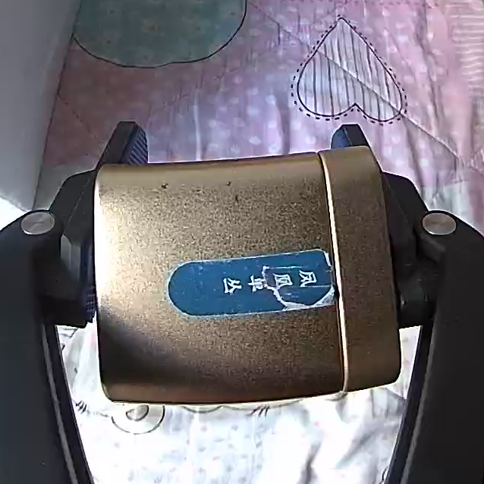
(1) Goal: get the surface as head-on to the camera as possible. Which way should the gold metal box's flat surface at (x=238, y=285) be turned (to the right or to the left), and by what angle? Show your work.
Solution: Normal (right, down, forward): (0.00, -0.04, -1.00)
Result: 0°.
